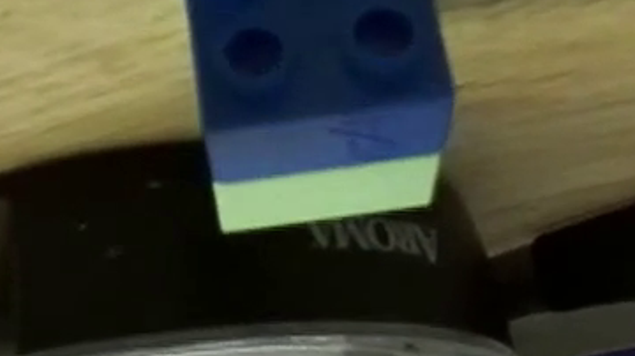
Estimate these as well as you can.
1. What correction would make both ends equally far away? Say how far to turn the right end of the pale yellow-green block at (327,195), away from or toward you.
turn it 5° toward me
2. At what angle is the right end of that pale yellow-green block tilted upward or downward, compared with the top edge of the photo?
8° upward
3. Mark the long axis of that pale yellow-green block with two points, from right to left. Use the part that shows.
(441,179) and (216,210)
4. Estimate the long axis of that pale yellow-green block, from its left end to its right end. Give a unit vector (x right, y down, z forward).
x=0.99, y=-0.14, z=0.07
